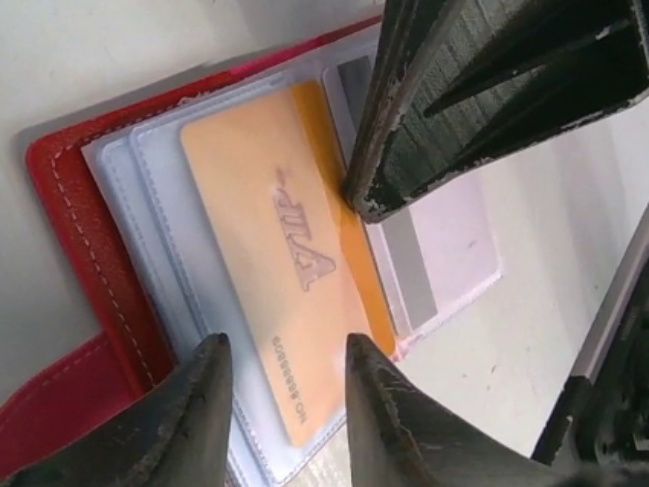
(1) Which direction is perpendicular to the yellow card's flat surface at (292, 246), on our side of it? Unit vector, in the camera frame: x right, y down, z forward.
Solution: [0.76, -0.07, -0.64]
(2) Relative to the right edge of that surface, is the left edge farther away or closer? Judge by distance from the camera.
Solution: closer
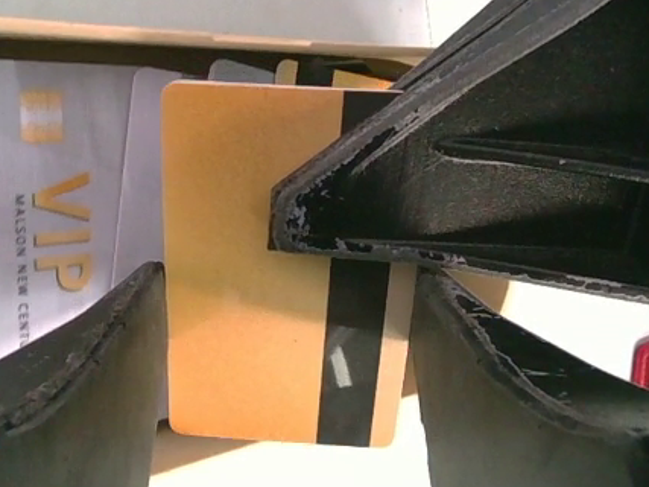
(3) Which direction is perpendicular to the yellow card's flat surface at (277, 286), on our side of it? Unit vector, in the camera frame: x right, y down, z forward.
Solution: [0.06, 0.34, -0.94]
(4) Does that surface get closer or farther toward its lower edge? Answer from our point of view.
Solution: farther
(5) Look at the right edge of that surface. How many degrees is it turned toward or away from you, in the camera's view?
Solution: 0 deg
